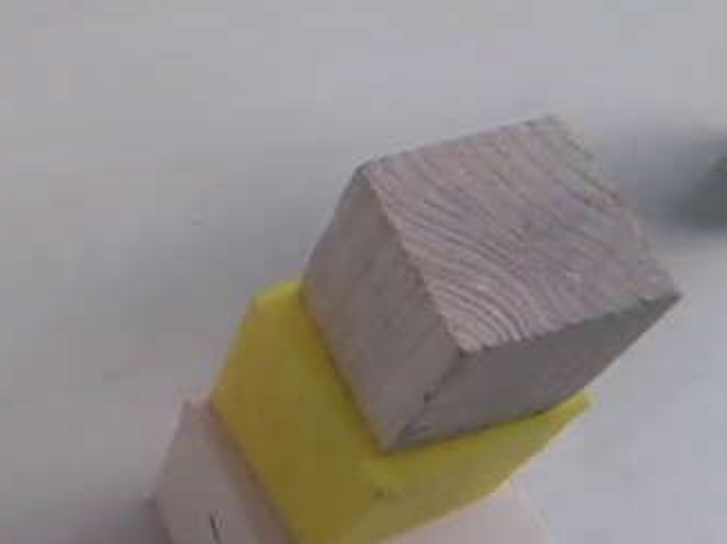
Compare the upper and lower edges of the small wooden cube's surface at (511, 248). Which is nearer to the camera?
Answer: The lower edge.
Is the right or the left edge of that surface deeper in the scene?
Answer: The right edge.
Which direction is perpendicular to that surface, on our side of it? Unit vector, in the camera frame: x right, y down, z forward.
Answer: [0.29, -0.54, -0.79]
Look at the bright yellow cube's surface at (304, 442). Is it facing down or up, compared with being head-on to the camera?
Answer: Down.
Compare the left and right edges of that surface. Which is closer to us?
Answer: The right edge.
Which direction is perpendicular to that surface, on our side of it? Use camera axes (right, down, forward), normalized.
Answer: [-0.79, 0.31, -0.52]
